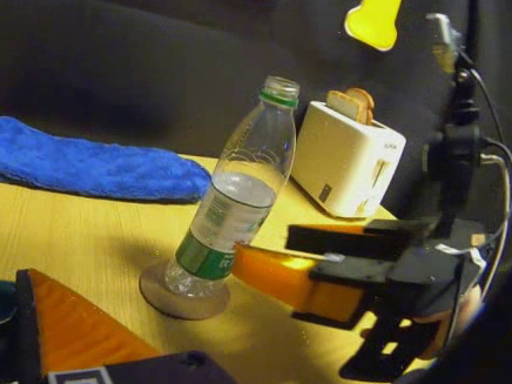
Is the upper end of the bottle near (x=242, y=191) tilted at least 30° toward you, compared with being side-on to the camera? No
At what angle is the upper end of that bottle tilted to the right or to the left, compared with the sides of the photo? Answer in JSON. {"direction": "right", "degrees": 26}
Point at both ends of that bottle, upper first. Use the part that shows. (x=285, y=79) and (x=178, y=295)
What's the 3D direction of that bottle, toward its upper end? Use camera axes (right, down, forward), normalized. [0.40, -0.88, -0.27]
